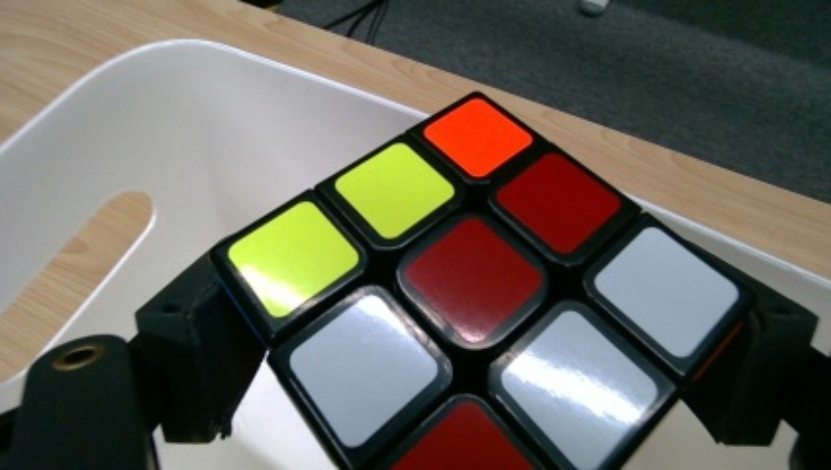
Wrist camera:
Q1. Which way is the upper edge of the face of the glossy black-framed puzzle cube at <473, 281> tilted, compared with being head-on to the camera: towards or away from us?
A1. Away from us

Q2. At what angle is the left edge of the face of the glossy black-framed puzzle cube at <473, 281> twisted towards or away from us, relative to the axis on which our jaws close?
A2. 0 deg

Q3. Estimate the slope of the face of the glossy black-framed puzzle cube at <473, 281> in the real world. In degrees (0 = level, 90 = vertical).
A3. 5 deg

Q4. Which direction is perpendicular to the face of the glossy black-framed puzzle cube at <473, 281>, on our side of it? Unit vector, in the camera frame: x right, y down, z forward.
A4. x=0.00, y=-0.49, z=-0.87

